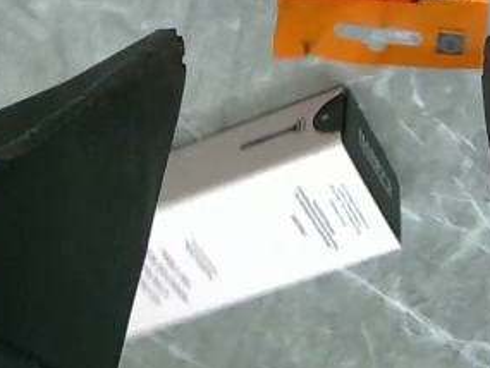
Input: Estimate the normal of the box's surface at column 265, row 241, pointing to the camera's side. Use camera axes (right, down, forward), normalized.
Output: x=-0.13, y=0.65, z=-0.75
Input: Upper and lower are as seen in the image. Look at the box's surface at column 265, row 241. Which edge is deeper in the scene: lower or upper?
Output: The lower edge.
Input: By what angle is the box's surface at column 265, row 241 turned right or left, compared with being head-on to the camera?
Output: 9° left.
